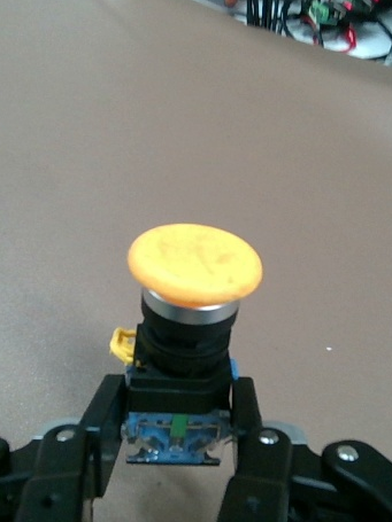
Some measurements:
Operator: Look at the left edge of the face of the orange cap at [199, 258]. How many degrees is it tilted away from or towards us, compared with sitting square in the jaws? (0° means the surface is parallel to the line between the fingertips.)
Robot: towards us by 7°
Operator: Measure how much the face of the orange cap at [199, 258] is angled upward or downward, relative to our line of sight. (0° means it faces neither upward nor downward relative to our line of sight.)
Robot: upward by 53°
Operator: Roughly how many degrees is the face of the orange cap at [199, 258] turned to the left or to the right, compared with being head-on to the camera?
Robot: to the right by 9°
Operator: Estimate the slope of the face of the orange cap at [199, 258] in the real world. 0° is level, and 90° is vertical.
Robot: 14°
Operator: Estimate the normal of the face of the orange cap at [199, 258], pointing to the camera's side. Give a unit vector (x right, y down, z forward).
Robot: [0.09, -0.79, -0.61]
